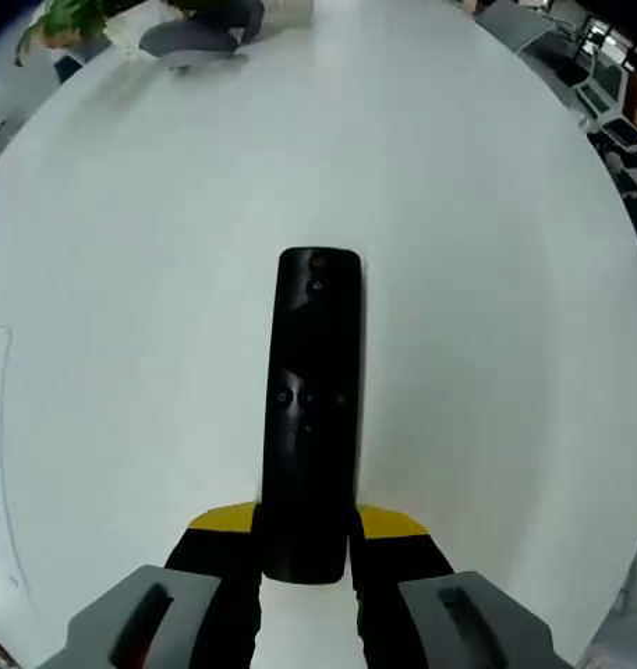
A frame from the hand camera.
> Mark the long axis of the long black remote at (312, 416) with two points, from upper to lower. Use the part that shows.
(323, 248) and (300, 583)
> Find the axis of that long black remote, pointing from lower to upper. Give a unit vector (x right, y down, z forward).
x=0.06, y=-0.96, z=0.26
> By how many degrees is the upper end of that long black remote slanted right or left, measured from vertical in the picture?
Right by 4 degrees.
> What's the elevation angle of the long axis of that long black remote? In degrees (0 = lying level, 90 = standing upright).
2 degrees.
